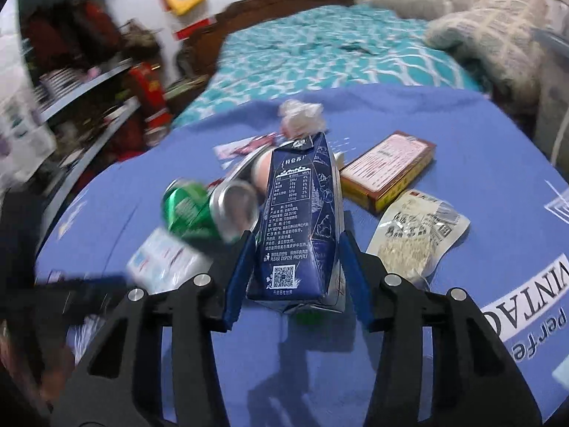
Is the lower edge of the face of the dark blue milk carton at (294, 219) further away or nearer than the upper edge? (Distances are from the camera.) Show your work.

Normal (right, down, forward): [-0.28, -0.55, -0.79]
Result: nearer

